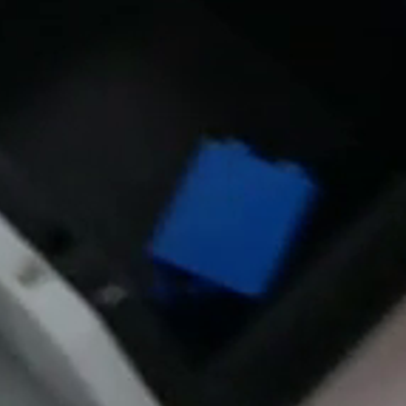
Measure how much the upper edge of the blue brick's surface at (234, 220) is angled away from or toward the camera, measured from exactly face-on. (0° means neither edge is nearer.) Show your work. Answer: Normal (right, down, forward): (0.02, -0.45, -0.89)
Result: 26 degrees away
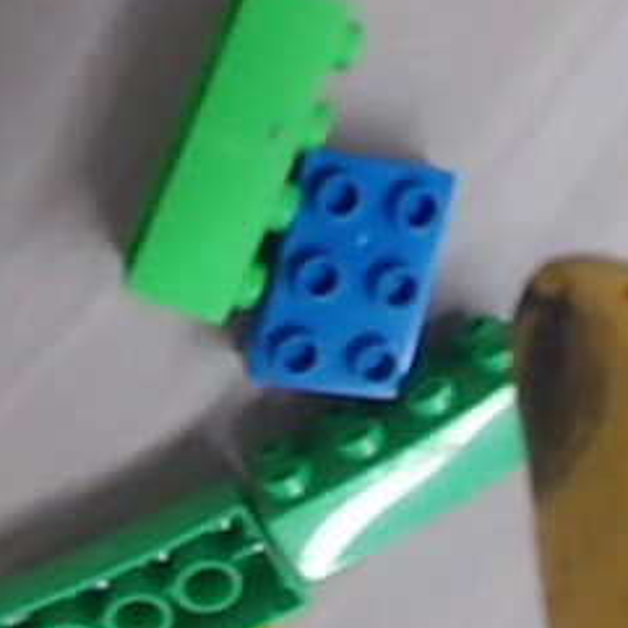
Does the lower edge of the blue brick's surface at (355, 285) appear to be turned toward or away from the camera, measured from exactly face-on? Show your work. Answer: Normal (right, down, forward): (0.19, 0.27, -0.95)
Result: away
